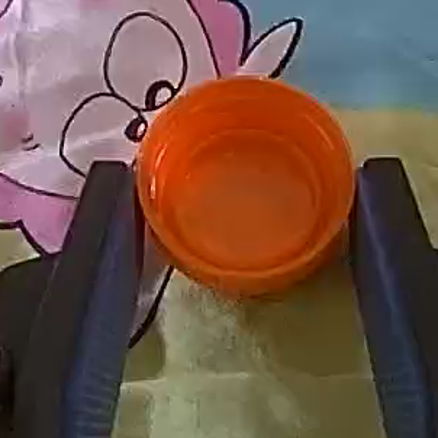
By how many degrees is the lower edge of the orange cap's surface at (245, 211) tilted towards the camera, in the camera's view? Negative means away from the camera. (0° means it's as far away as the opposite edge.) 2
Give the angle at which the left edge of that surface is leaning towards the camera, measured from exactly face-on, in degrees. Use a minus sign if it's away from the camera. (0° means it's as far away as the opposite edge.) -3
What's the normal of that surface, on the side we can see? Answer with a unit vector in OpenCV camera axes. [-0.08, -0.03, -1.00]
